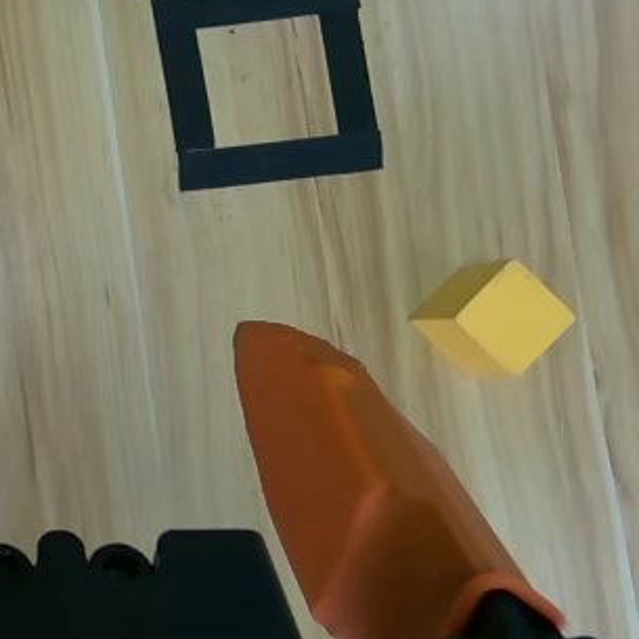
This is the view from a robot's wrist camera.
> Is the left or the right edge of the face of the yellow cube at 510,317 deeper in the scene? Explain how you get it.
Normal (right, down, forward): x=0.36, y=-0.02, z=-0.93
Result: Right
